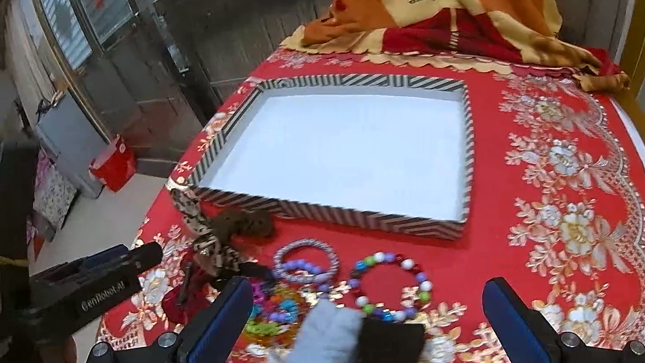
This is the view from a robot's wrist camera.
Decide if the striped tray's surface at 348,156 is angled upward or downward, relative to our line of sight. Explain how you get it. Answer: Normal (right, down, forward): (-0.25, -0.61, -0.75)
Result: Up.
